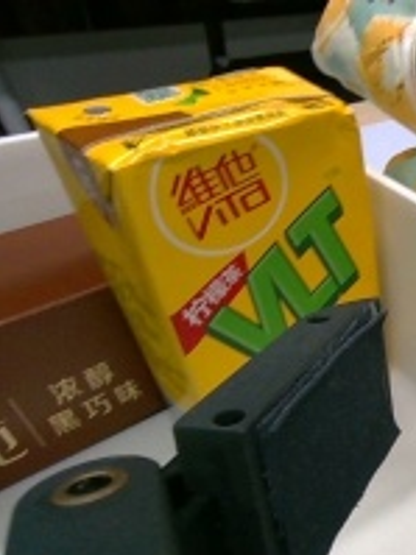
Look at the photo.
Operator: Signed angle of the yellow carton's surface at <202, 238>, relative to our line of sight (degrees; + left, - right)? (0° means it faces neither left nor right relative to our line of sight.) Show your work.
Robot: Normal (right, down, forward): [0.43, 0.39, -0.81]
Result: -26
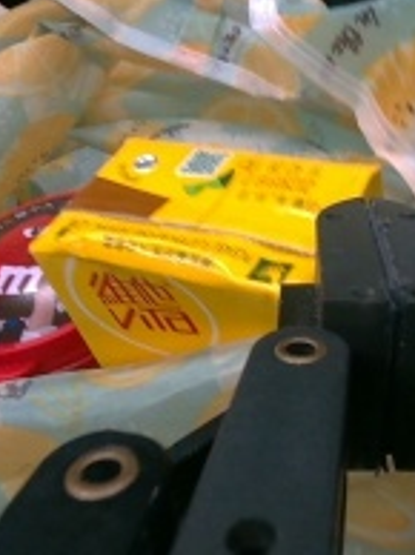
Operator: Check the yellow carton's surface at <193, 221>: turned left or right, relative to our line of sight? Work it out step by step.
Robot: Normal (right, down, forward): [-0.23, -0.68, -0.70]
Result: Left
